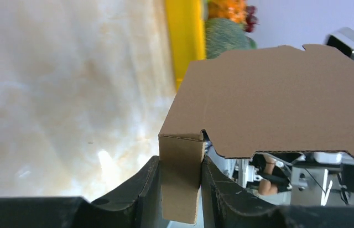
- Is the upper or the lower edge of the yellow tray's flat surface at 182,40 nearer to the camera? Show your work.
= Normal (right, down, forward): x=-0.58, y=0.41, z=-0.71
Result: upper
